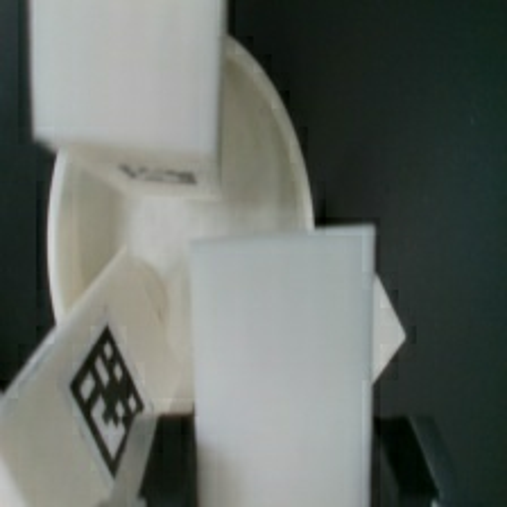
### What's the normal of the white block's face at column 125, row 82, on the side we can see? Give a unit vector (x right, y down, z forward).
x=0.05, y=0.19, z=-0.98

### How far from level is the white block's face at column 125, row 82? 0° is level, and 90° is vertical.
4°.

